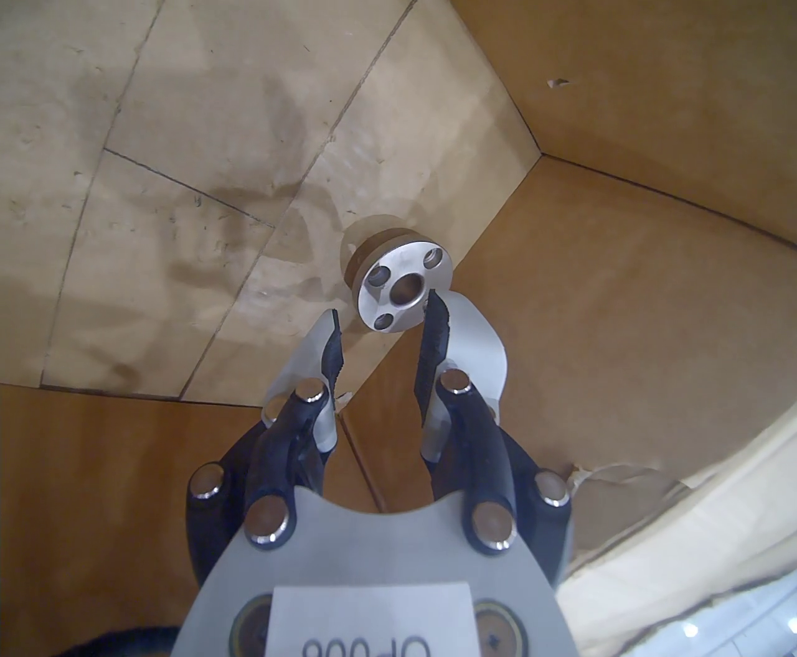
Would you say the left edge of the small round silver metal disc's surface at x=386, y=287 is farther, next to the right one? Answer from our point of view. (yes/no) No.
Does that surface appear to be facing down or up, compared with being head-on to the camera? Down.
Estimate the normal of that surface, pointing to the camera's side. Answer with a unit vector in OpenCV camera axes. x=0.44, y=0.61, z=-0.66
